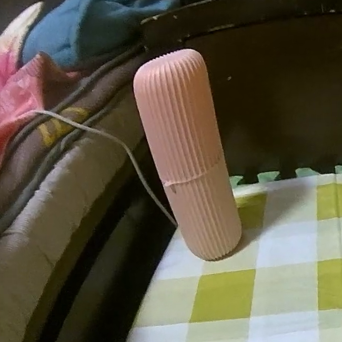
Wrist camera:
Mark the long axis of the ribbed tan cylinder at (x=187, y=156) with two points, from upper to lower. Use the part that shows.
(x=165, y=54) and (x=219, y=258)
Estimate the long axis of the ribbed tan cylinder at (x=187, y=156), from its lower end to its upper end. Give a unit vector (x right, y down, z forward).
x=-0.32, y=-0.85, z=-0.42
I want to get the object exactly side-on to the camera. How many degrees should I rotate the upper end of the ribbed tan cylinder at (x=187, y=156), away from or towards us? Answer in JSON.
{"turn": "away", "degrees": 26}
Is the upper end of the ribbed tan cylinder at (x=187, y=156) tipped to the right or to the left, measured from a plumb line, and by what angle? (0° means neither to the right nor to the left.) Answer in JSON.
{"direction": "right", "degrees": 3}
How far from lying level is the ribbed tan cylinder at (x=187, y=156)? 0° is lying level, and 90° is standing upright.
87 deg.
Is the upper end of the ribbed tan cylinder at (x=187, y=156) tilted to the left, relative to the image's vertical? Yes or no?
Yes.
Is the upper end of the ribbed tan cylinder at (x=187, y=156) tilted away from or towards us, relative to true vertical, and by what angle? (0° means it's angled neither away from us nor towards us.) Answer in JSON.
{"direction": "none", "degrees": 0}
